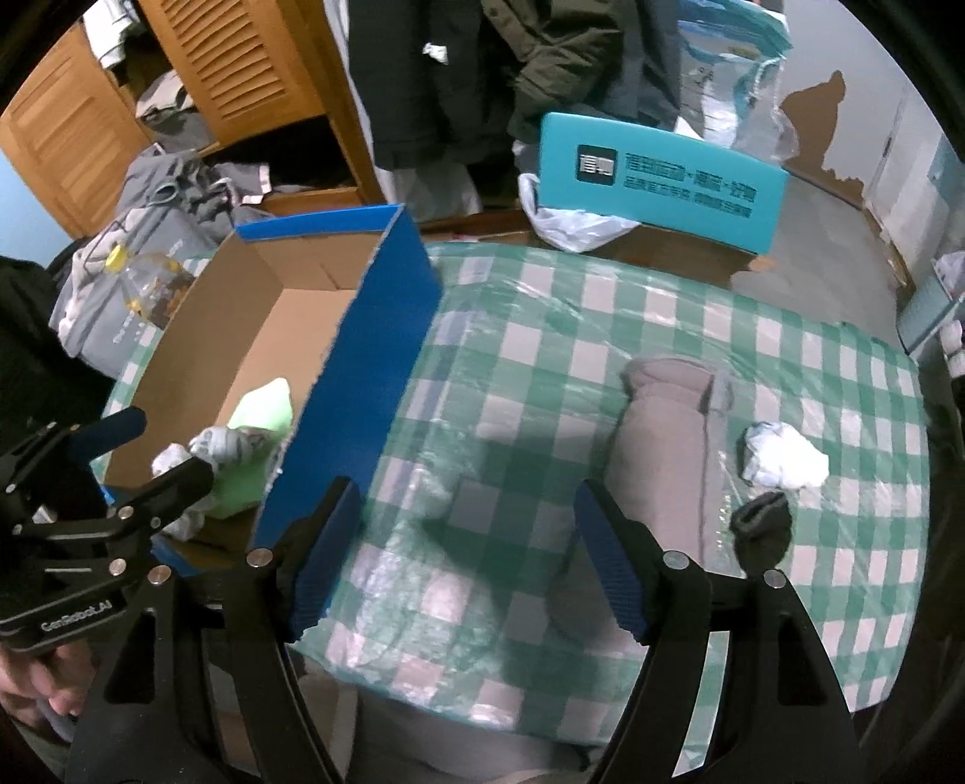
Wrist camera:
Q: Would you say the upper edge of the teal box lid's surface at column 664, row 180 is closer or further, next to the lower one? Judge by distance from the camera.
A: Closer
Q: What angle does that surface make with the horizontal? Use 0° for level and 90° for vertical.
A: 70 degrees
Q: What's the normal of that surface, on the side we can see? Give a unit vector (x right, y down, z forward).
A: (-0.26, 0.71, -0.66)
